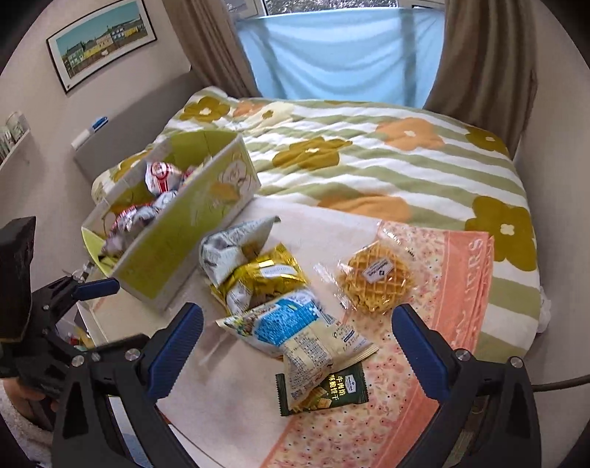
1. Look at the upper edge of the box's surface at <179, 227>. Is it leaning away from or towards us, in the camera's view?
Towards.
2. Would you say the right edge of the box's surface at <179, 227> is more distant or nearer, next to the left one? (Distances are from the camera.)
More distant.
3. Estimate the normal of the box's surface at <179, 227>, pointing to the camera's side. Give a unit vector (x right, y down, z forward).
(0.84, 0.32, -0.44)
